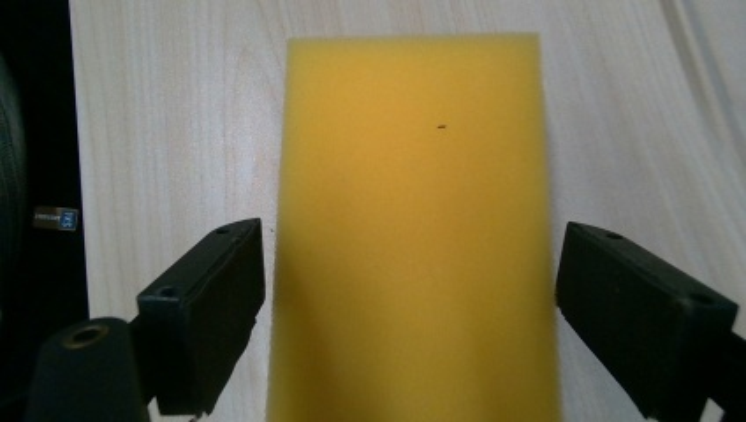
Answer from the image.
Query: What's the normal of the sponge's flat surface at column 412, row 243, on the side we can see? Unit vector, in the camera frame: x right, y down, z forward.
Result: (-0.07, -0.16, -0.99)
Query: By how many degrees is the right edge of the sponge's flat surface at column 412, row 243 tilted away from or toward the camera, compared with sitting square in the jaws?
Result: 4° toward the camera
